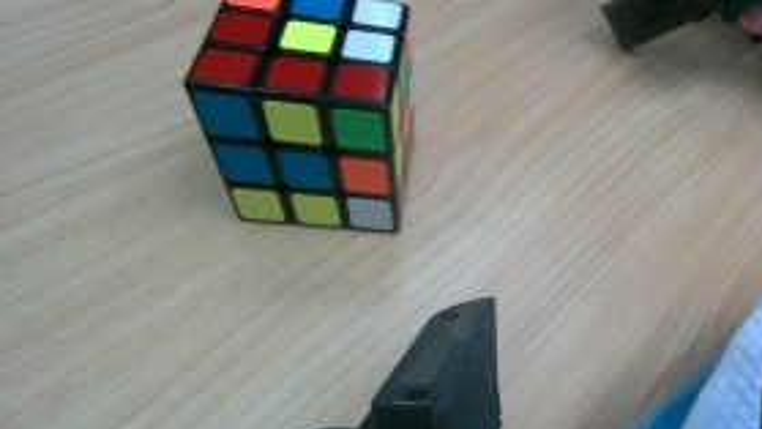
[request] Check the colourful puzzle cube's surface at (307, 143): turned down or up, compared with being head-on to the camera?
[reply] down
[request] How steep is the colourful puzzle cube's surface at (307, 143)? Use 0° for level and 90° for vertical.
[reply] 89°
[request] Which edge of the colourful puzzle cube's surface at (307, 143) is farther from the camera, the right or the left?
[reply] the left edge
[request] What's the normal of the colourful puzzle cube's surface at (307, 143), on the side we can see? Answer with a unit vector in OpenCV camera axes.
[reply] x=-0.15, y=0.72, z=-0.68
